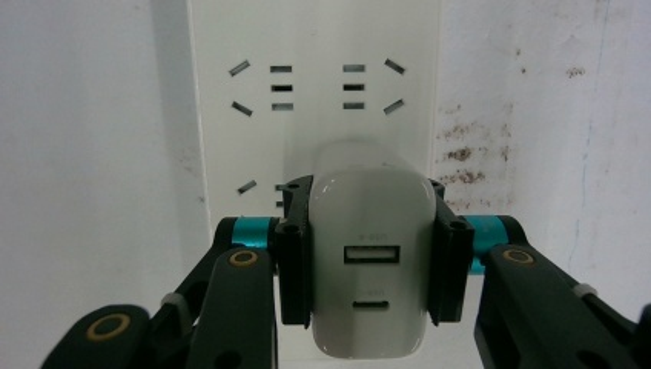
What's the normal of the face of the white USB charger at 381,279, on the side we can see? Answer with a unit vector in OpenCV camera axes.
x=0.02, y=0.24, z=-0.97
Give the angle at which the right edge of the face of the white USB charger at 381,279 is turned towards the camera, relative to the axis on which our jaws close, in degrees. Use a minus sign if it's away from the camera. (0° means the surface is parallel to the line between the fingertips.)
-1
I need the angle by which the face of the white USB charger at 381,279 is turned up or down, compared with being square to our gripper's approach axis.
Up by 4 degrees
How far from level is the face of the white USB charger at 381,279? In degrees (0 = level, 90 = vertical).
1 degree
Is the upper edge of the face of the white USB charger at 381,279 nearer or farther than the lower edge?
Nearer
